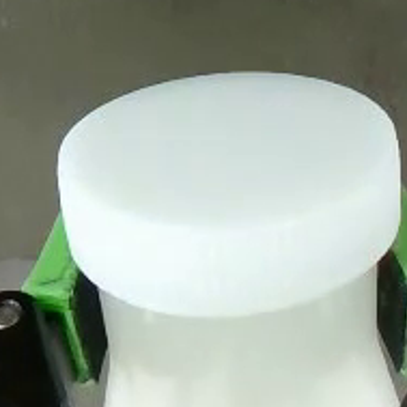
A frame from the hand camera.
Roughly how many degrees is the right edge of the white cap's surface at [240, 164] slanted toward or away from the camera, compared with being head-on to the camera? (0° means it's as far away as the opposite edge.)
8 degrees toward the camera

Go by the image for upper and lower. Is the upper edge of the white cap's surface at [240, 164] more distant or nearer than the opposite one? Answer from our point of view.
more distant

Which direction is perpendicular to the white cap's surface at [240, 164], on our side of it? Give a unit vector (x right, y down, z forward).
(-0.10, -0.76, -0.64)

